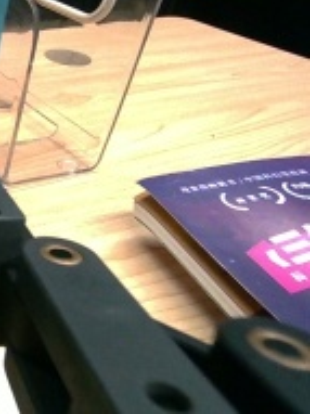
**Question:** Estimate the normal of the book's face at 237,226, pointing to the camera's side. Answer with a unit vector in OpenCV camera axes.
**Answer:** (0.27, -0.75, -0.60)

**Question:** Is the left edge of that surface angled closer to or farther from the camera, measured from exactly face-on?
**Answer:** closer to the camera

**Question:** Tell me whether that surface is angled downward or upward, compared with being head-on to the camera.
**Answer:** upward

